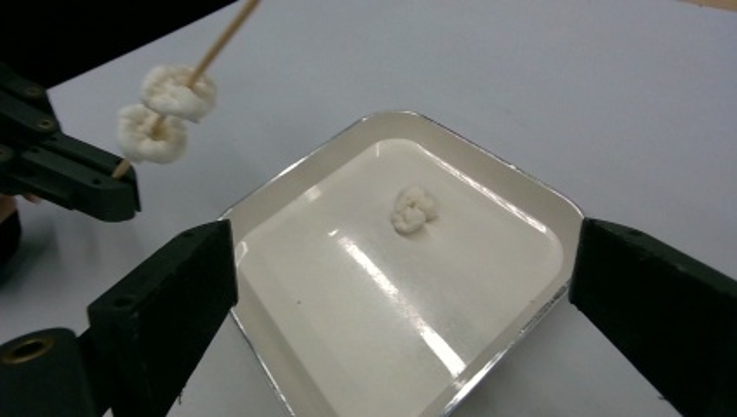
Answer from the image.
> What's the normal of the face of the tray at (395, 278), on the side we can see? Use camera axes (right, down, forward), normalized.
(-0.20, -0.62, -0.76)
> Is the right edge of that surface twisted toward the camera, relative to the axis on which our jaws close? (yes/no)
yes
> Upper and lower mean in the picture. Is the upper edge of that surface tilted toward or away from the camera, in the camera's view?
away
